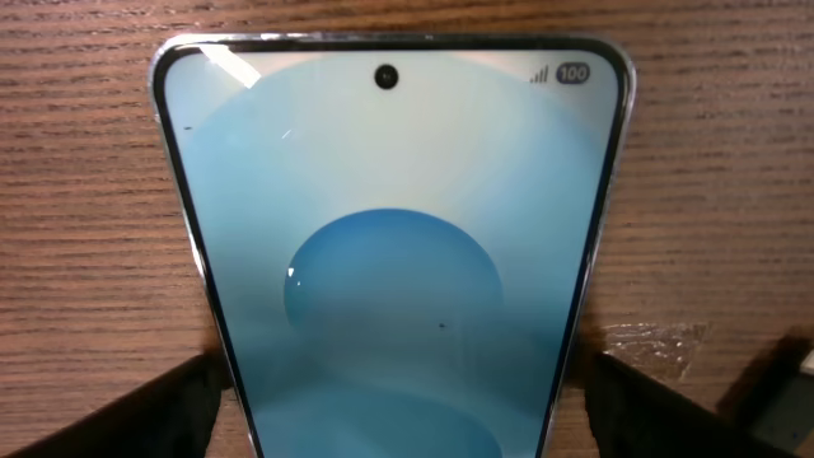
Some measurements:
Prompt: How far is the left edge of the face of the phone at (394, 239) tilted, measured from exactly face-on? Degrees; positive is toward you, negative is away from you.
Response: -2

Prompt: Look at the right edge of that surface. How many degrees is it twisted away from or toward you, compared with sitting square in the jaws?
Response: 0 degrees

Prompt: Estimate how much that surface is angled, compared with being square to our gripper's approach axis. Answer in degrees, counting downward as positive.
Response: 1

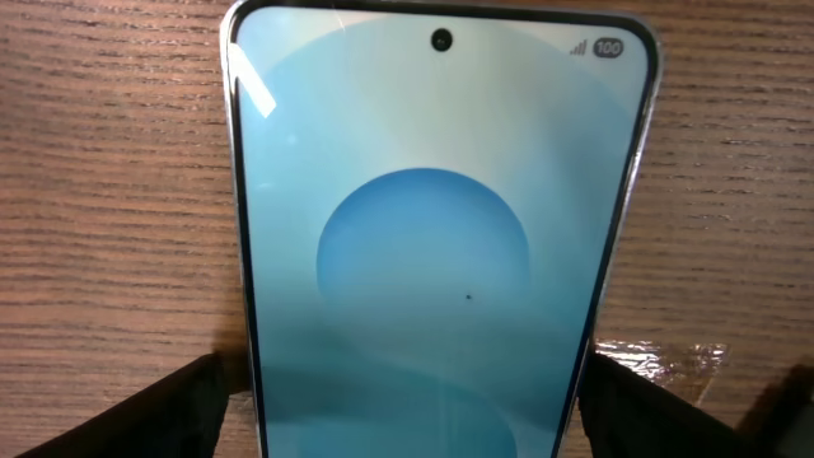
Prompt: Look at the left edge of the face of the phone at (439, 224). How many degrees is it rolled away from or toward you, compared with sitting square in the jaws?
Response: Toward by 1 degree

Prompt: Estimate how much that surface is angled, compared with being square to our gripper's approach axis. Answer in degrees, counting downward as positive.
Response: -7

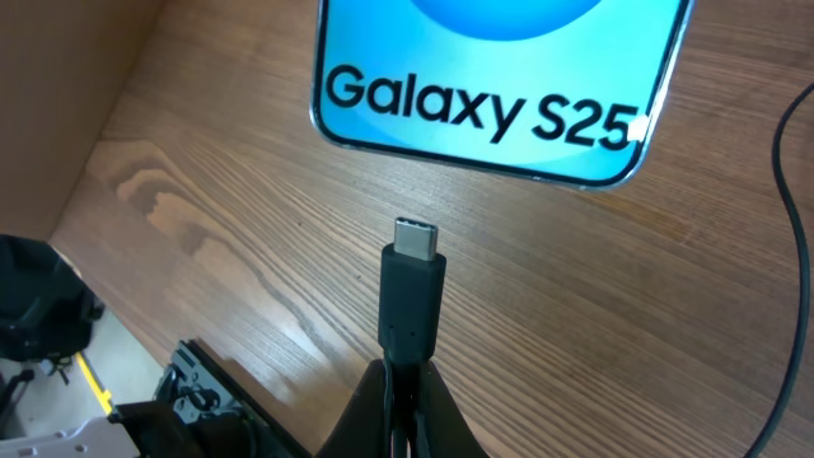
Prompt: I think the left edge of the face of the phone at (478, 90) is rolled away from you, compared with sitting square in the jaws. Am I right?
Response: Yep

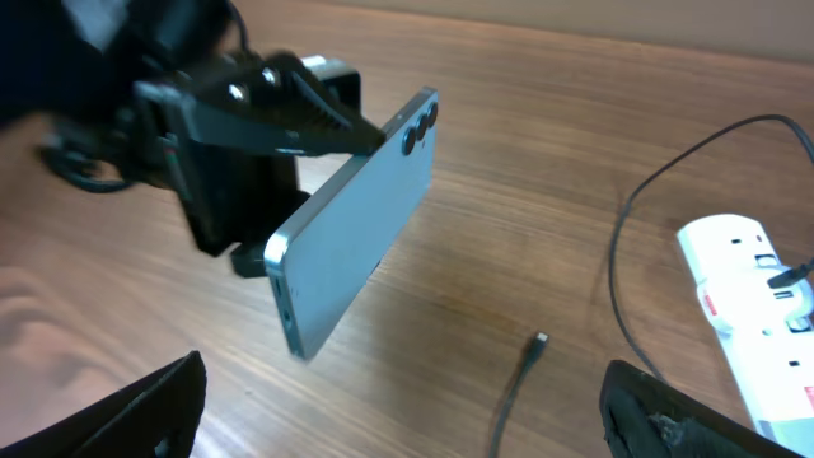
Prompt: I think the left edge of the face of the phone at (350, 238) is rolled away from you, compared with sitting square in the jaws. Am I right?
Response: Nope

